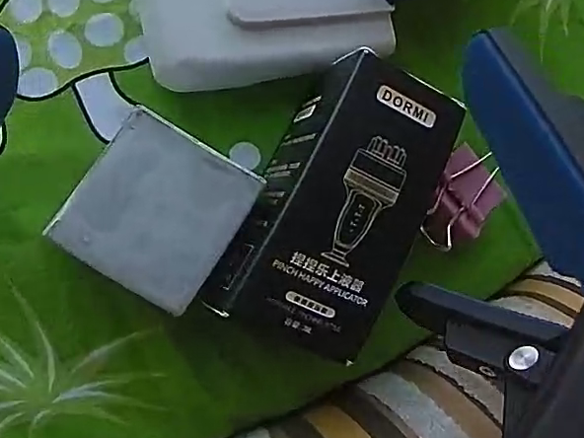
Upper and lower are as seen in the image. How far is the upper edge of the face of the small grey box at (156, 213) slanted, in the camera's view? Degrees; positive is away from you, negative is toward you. -5
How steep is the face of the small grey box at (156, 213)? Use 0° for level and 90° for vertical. 5°
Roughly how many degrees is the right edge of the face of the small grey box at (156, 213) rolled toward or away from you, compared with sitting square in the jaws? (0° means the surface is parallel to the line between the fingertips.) 11° away from me
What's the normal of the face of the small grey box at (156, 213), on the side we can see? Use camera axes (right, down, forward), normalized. (0.29, 0.08, -0.95)
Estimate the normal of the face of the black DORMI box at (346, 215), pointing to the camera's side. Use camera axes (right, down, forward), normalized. (0.32, 0.02, -0.95)
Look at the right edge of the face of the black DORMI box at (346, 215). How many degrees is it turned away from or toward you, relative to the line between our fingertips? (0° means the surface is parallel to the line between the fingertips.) 13° away from me
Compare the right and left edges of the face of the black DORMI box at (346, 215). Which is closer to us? the left edge
